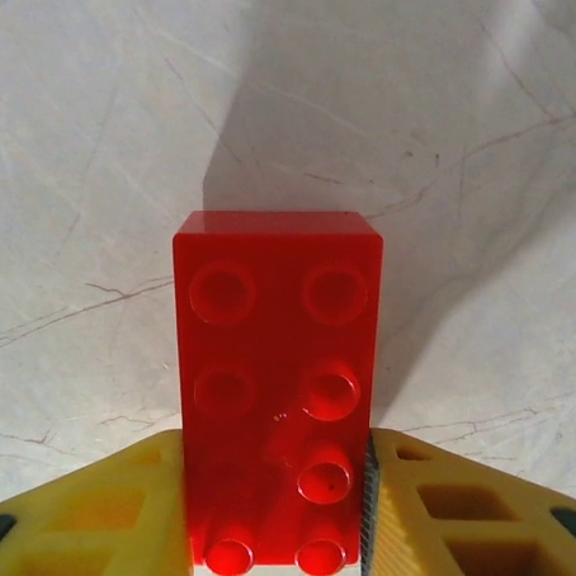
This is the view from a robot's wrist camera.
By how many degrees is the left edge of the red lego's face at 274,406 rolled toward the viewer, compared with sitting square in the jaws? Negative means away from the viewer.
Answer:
1
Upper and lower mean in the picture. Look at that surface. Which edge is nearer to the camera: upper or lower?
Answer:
upper
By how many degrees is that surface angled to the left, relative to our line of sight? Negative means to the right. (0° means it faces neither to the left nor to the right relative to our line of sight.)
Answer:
-1
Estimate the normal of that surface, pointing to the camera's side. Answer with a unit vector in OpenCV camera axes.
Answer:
[0.04, 0.27, -0.96]
